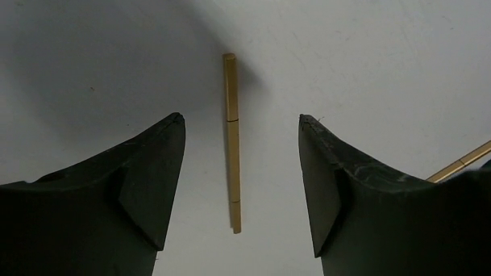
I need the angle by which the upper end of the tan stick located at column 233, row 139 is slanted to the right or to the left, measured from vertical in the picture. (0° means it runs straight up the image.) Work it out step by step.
Ends: upper column 229, row 53; lower column 236, row 233
Result: 2 degrees left

